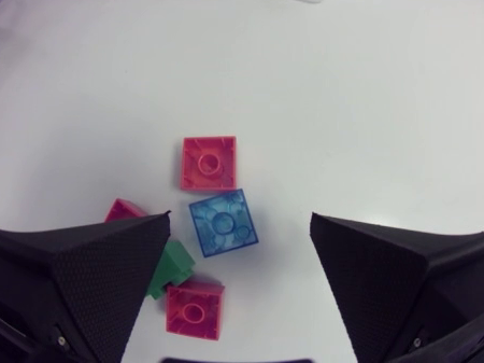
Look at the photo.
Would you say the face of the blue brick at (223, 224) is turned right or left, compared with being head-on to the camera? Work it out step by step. Normal (right, down, forward): [-0.07, -0.17, -0.98]
Result: Left
